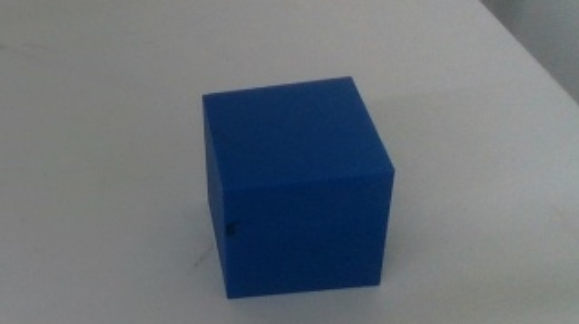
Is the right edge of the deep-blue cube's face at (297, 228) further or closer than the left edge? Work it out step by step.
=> Normal (right, down, forward): (0.18, 0.65, -0.74)
Result: further
